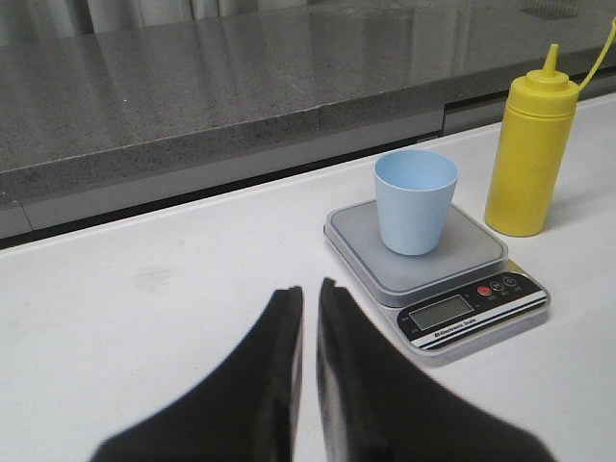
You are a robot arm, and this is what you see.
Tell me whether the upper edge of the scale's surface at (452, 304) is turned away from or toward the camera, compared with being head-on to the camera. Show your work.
Normal (right, down, forward): (-0.01, -0.73, -0.69)
Result: Away from the camera.
